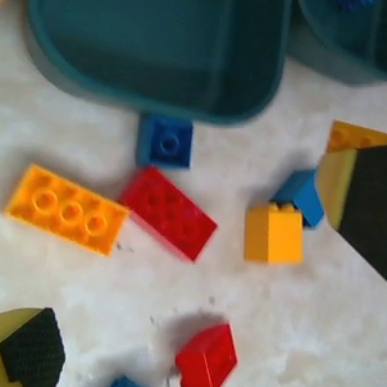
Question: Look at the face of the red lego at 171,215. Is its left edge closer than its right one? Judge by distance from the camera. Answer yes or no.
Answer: Yes.

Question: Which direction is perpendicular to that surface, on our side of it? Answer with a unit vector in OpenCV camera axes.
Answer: (0.40, 0.03, -0.91)

